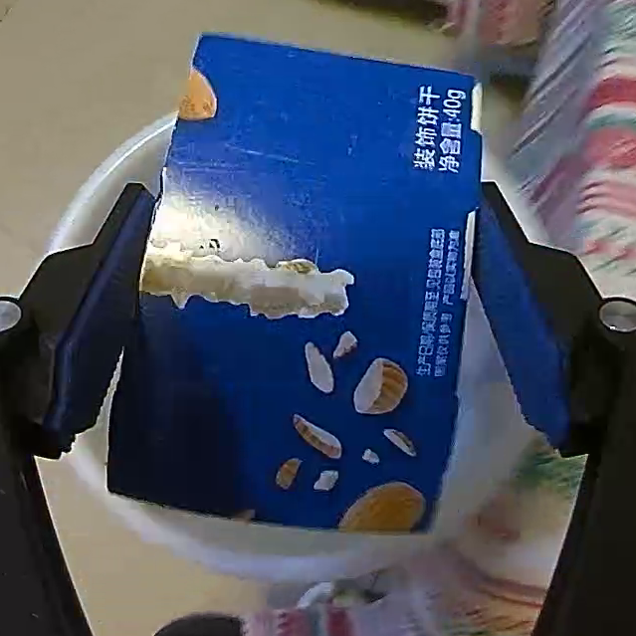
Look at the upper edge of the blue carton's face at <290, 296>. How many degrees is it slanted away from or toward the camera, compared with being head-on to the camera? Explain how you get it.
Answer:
Normal (right, down, forward): (0.06, -0.02, -1.00)
Result: Away by 3 degrees.
